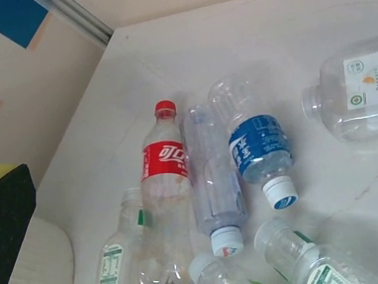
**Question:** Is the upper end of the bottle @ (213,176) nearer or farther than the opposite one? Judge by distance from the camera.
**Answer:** Farther.

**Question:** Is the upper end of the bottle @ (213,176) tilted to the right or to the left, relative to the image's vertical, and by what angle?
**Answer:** 10° to the left.

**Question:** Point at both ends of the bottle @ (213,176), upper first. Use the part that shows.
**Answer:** (200,104) and (227,256)

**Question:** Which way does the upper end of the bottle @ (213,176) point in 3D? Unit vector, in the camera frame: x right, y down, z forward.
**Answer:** x=-0.13, y=-0.83, z=0.55

